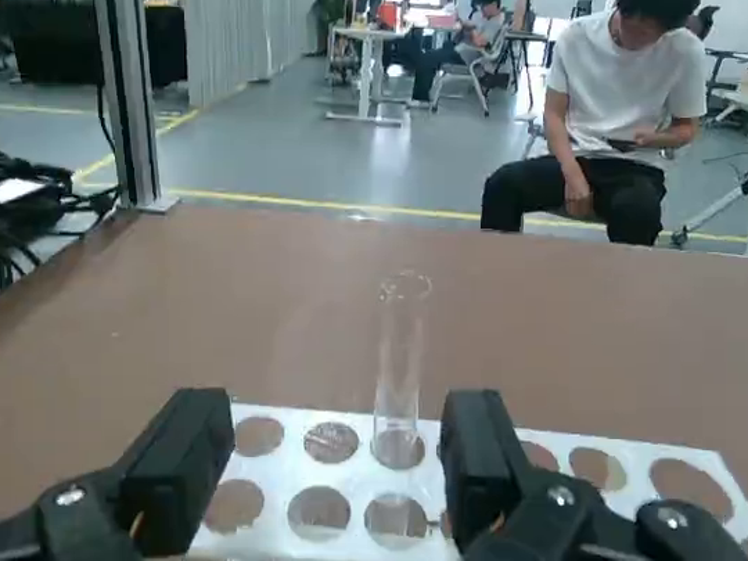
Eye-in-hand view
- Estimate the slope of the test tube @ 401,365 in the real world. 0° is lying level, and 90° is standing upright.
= 85°
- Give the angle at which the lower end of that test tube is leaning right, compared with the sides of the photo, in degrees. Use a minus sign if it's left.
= -5
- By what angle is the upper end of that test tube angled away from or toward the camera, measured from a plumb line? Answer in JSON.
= {"direction": "toward", "degrees": 5}
